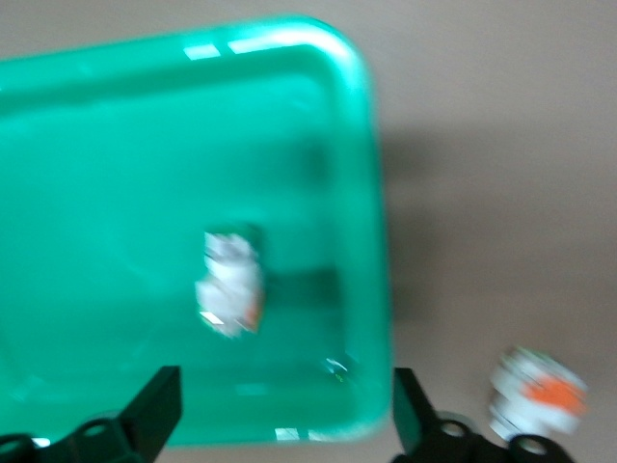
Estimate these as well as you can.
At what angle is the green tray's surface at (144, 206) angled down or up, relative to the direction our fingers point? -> Down by 17°
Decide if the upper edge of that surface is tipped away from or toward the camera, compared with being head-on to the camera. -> Toward
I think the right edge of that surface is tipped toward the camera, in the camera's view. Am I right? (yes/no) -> Yes
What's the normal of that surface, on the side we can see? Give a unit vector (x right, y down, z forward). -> (-0.08, 0.37, -0.93)
